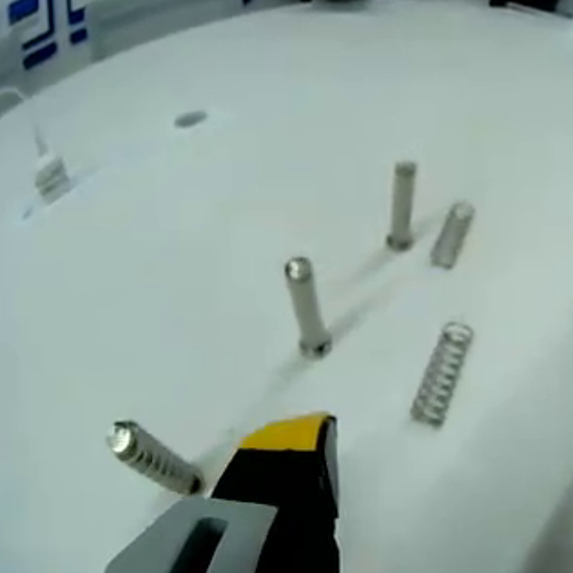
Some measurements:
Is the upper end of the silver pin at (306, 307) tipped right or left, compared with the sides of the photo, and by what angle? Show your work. Ends: upper (296, 257); lower (319, 357)
Result: 13 degrees left.
